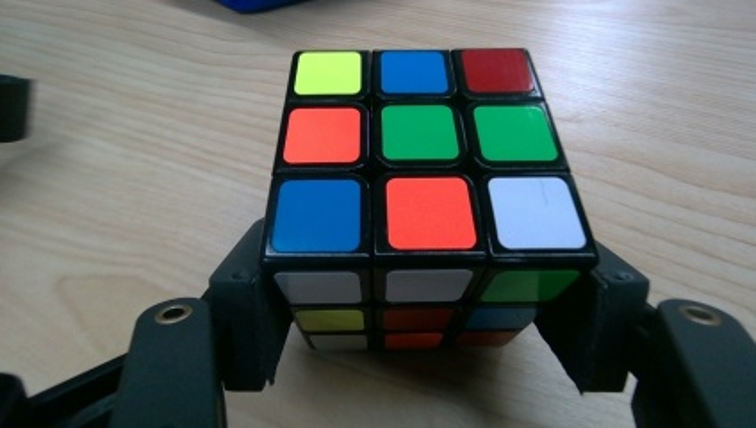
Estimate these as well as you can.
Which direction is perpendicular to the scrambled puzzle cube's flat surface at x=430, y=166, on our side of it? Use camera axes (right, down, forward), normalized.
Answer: (0.00, -0.49, -0.87)
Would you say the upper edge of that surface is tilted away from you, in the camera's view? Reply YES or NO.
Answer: YES
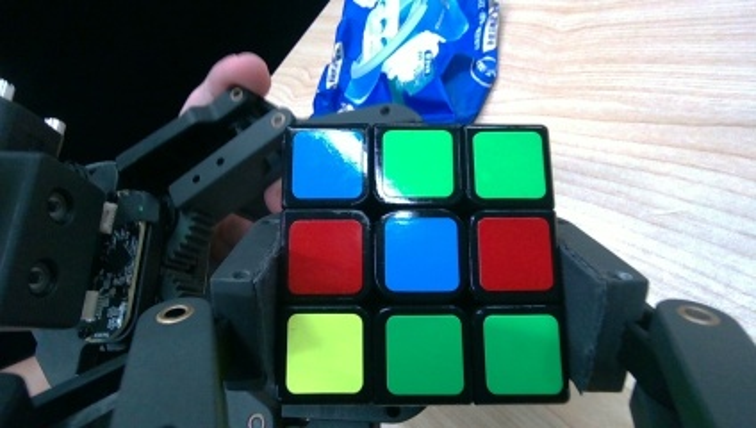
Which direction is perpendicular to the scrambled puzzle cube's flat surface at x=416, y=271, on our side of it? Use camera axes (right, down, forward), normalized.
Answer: (0.01, -0.20, -0.98)
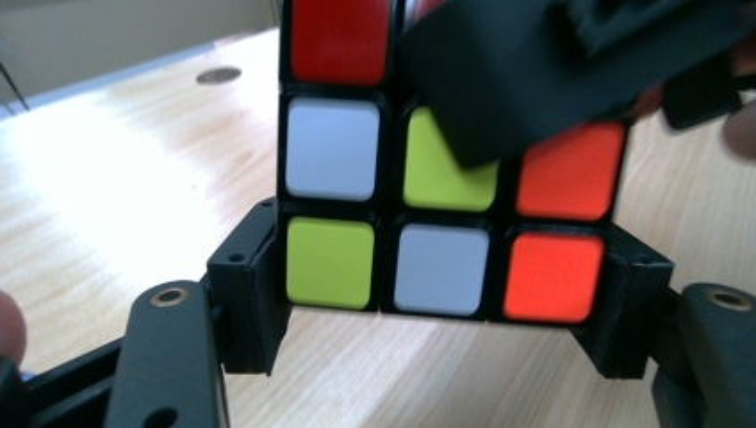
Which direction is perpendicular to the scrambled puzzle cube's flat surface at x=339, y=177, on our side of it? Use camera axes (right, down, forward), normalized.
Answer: (-0.06, 0.26, -0.96)
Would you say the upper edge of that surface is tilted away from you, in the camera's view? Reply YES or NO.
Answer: NO
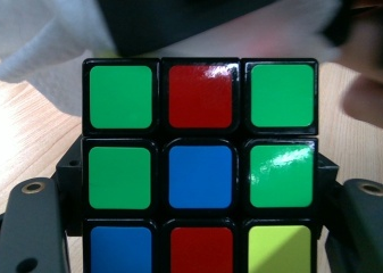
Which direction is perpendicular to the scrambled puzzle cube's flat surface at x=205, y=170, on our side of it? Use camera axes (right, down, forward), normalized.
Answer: (0.10, 0.07, -0.99)
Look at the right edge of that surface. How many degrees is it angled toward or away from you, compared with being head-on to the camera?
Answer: Away from me by 9 degrees
